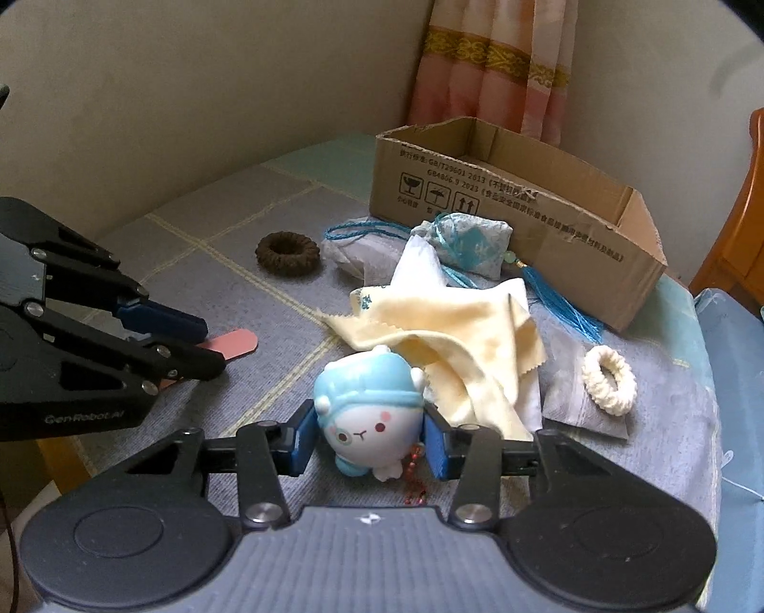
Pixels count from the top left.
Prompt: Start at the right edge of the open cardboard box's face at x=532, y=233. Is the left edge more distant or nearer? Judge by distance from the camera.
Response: more distant

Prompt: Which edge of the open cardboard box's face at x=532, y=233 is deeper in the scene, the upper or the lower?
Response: lower

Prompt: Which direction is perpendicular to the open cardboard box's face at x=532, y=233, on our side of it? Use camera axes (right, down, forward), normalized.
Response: [-0.51, 0.54, -0.67]

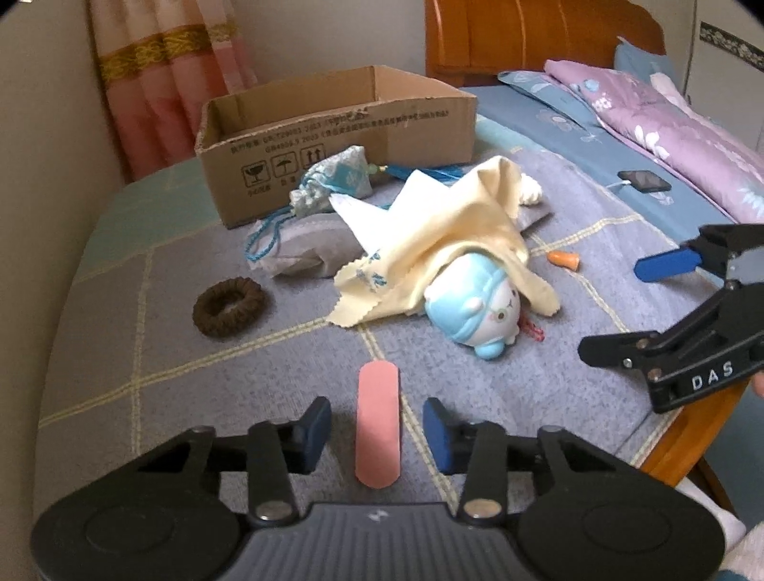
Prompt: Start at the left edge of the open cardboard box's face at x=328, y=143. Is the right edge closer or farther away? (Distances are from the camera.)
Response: farther away

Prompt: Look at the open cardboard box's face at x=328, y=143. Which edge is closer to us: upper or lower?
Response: upper

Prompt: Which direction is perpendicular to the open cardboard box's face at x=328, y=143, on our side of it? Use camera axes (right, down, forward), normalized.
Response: [0.42, 0.64, -0.65]

